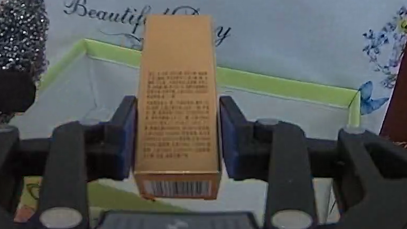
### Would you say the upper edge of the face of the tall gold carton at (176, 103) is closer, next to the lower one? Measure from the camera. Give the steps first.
Normal (right, down, forward): [0.03, -0.51, -0.86]
Result: No

